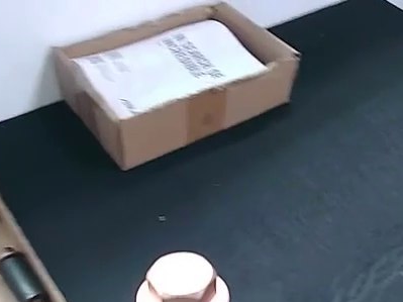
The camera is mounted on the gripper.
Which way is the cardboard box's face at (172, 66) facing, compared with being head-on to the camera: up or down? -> Up.
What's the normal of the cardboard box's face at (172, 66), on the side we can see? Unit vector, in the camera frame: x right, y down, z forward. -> [0.02, -0.73, -0.69]
